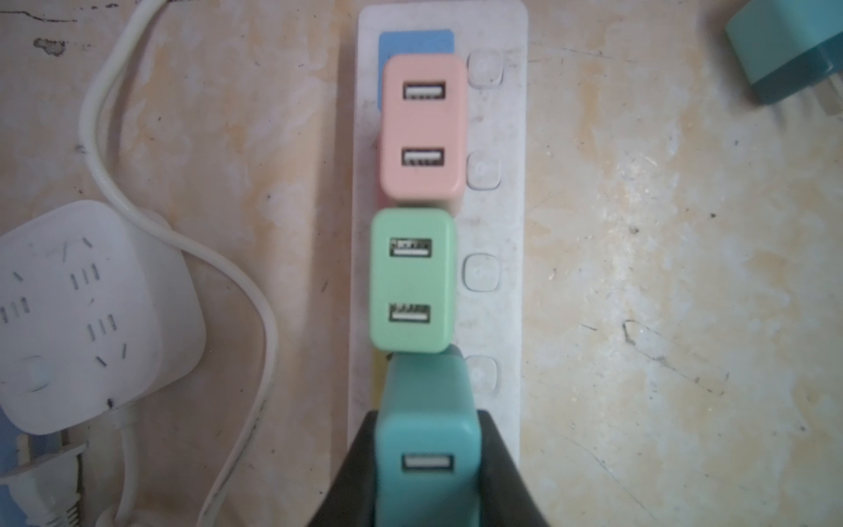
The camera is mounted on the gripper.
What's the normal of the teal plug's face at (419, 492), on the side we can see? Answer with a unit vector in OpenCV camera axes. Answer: [-0.03, 0.15, -0.99]
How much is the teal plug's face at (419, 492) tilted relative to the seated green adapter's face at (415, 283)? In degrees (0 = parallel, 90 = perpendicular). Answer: 8 deg
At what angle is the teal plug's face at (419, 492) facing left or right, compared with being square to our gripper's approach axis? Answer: Left by 1 deg
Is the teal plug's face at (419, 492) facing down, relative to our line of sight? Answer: Yep
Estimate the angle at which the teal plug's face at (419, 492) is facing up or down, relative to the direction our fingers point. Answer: Up by 18 deg
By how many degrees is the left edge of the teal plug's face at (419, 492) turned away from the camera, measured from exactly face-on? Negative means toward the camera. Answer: 2
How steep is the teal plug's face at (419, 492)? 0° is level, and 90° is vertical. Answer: 9 deg
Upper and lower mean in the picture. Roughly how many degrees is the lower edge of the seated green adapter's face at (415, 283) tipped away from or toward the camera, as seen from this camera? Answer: Away from the camera by 5 deg
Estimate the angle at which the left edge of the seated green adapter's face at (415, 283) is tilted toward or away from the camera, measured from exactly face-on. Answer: Away from the camera by 6 deg
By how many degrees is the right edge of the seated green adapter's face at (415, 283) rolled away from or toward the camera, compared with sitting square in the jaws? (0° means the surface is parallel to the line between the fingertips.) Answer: Toward the camera by 4 deg
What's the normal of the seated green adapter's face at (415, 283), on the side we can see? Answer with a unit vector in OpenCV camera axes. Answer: [-0.09, 0.03, -1.00]
